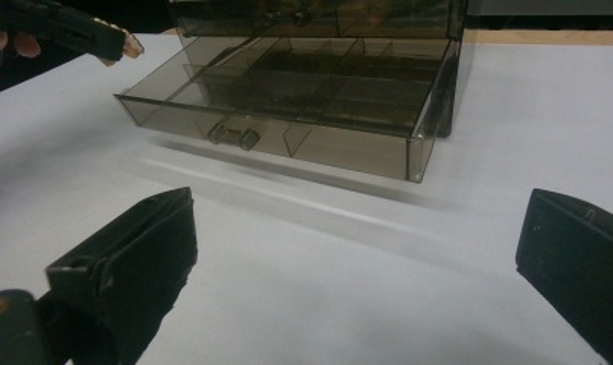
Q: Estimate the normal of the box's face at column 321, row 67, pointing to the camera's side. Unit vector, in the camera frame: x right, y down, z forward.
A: x=-0.45, y=0.61, z=-0.65
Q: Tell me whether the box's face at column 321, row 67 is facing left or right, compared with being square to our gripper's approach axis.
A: left
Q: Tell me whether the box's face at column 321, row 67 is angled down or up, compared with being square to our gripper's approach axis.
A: down
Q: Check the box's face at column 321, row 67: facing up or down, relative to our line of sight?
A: down
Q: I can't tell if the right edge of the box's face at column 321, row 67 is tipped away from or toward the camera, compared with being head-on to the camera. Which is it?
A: toward
